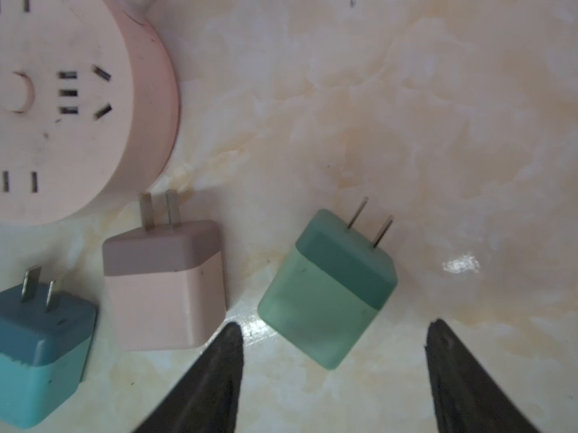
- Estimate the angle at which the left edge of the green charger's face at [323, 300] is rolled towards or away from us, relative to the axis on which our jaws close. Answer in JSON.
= {"direction": "away", "degrees": 6}
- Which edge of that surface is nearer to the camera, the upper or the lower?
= The upper edge.
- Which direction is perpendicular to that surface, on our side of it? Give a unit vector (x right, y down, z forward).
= x=-0.23, y=0.21, z=-0.95
